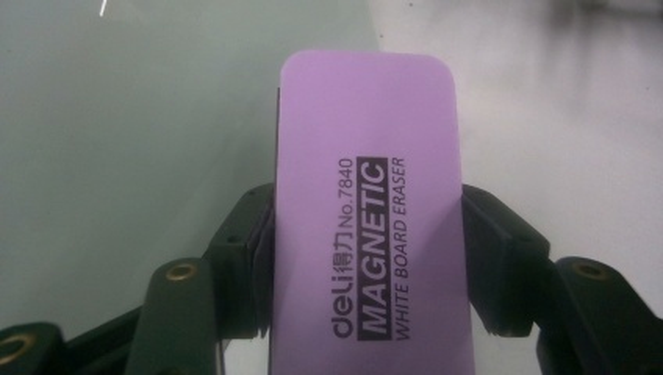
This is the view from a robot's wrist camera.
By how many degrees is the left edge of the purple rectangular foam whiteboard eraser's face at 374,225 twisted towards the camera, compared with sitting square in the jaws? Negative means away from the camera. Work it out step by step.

Normal (right, down, forward): [0.08, -0.19, -0.98]
Line between the fingertips: [1.00, 0.01, 0.00]
Result: 5

